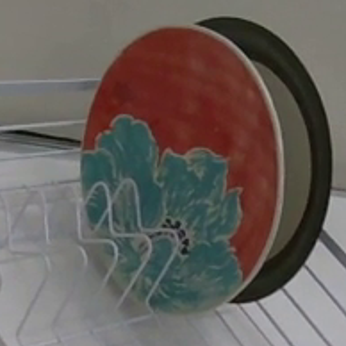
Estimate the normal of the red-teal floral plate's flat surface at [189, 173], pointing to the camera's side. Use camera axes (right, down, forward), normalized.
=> x=-0.72, y=0.01, z=-0.69
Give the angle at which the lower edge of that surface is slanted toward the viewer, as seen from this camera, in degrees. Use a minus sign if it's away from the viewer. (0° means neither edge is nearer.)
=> 0
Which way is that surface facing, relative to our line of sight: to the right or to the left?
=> left
